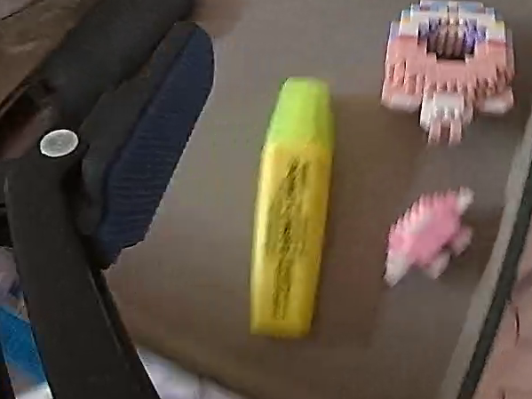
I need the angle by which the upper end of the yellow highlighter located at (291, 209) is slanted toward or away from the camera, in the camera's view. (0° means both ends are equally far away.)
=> Away by 5°
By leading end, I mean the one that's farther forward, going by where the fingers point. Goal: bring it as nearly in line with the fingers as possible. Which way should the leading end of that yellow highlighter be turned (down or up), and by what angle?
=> Turn it down by 36°
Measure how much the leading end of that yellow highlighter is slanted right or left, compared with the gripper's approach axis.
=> Right by 3°
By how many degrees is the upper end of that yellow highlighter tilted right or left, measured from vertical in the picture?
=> Right by 5°
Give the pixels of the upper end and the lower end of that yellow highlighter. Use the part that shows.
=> (304, 78) and (281, 338)
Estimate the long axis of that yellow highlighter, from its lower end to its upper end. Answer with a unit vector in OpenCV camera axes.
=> [0.12, -0.99, 0.10]
